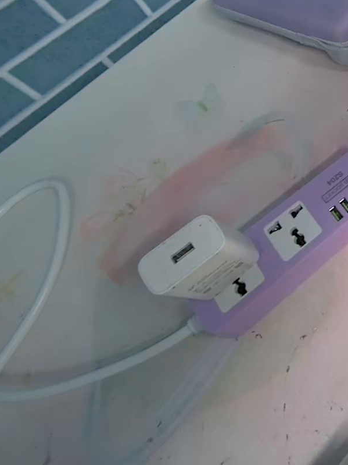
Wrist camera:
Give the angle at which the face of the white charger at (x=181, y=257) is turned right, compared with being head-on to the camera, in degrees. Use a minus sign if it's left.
-27

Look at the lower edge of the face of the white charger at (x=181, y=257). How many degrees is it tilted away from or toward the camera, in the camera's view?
toward by 7°

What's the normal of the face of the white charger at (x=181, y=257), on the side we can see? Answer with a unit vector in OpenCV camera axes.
(-0.46, -0.15, -0.87)

